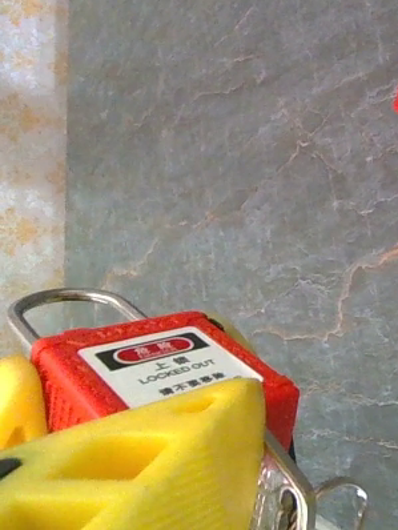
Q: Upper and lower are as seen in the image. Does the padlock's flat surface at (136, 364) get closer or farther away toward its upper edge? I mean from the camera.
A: farther away
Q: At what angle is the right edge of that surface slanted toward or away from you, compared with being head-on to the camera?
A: away by 6 deg
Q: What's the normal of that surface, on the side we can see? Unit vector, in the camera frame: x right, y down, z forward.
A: [0.13, -0.91, -0.39]
